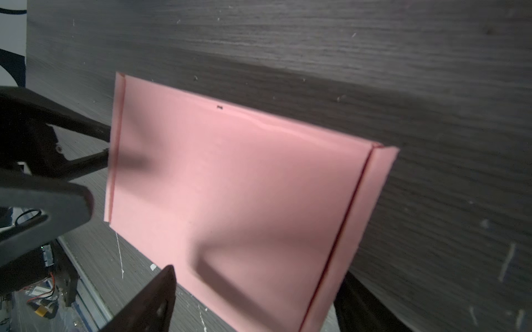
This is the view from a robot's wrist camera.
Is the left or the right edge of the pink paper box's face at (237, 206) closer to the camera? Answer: Right.
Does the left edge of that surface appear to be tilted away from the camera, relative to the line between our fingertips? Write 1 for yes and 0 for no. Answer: 1
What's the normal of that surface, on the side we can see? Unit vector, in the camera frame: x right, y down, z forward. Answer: (-0.37, 0.05, -0.93)
